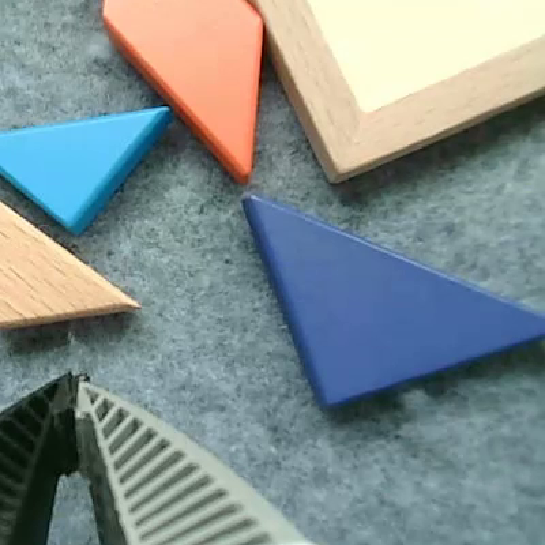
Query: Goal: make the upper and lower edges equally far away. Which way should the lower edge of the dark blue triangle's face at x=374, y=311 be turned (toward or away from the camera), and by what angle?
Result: Turn it away from the camera by 5 degrees.
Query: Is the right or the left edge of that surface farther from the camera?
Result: Right.
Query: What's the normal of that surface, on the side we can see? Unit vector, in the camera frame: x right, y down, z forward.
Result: [0.10, -0.14, -0.98]
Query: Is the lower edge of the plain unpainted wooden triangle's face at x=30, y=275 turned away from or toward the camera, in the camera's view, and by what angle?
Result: Toward by 7 degrees.
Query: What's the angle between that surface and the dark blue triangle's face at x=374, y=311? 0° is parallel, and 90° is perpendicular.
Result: 1 degree.
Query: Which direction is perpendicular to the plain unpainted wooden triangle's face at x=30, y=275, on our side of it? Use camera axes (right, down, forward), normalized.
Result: [0.11, -0.13, -0.99]
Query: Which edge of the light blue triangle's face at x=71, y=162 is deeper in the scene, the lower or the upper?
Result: Upper.
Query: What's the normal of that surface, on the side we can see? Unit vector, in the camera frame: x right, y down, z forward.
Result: [0.09, -0.14, -0.99]
